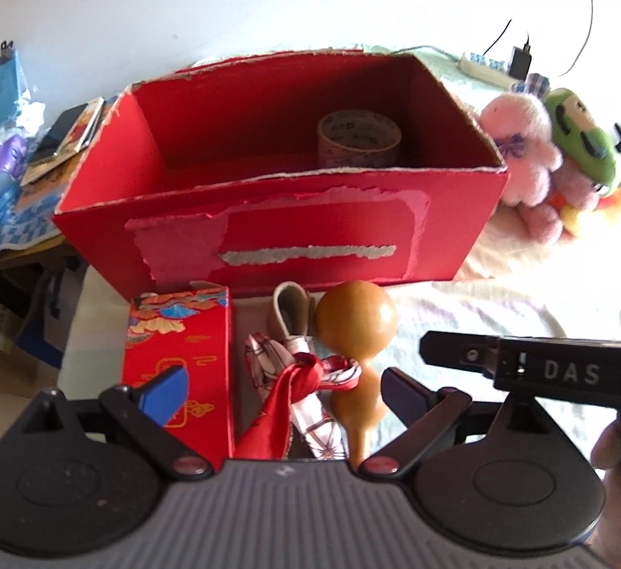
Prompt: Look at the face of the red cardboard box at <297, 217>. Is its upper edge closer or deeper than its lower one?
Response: Closer

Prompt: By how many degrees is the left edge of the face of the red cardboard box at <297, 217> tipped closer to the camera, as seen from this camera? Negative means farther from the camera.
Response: 5

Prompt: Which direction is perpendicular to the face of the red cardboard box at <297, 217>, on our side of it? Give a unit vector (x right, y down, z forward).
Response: [0.08, 0.86, -0.50]

